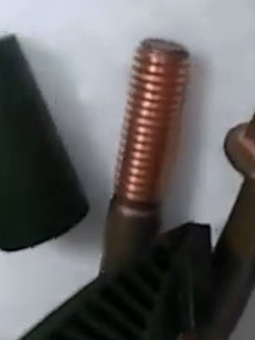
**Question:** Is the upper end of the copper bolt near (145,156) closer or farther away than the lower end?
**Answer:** closer

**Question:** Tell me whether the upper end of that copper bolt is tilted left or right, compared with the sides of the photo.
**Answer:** right

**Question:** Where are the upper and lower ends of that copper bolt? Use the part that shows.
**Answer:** (166,40) and (123,274)

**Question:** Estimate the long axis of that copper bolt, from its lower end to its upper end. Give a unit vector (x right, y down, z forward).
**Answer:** (0.16, -0.91, -0.38)

